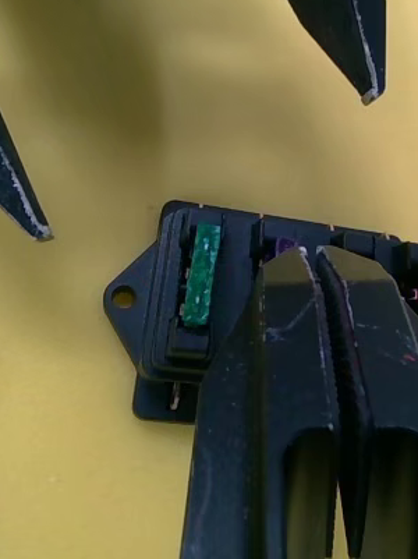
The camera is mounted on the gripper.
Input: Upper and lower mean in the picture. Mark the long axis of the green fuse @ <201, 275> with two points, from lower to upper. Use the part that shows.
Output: <192, 327> and <209, 224>
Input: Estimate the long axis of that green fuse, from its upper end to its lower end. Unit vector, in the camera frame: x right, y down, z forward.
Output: x=-0.15, y=0.95, z=-0.26
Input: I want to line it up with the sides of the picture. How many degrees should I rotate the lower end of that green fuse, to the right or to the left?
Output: turn it 9° to the right
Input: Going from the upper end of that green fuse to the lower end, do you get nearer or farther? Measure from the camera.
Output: nearer
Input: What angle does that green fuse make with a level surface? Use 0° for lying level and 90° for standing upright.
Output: 2°
